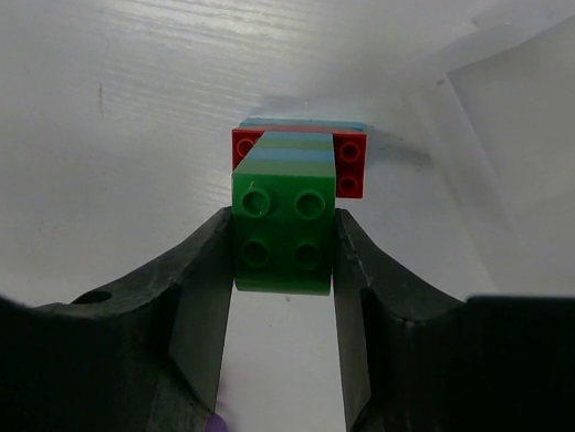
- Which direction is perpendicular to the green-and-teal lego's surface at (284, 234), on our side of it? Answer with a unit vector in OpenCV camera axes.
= [-0.04, 0.28, -0.96]
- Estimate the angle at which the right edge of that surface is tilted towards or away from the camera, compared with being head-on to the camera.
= 3 degrees towards
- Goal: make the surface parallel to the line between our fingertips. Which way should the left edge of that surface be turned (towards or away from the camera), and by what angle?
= 0 degrees
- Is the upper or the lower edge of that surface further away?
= lower
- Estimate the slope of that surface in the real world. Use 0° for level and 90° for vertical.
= 5 degrees
